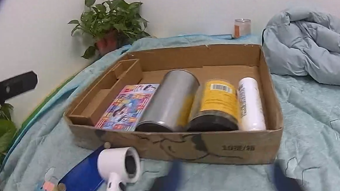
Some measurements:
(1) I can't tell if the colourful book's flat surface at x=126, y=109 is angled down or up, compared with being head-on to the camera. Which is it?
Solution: up
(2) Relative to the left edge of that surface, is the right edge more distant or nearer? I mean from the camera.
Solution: nearer
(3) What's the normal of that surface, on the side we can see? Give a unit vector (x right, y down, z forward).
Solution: x=-0.21, y=-0.82, z=-0.54
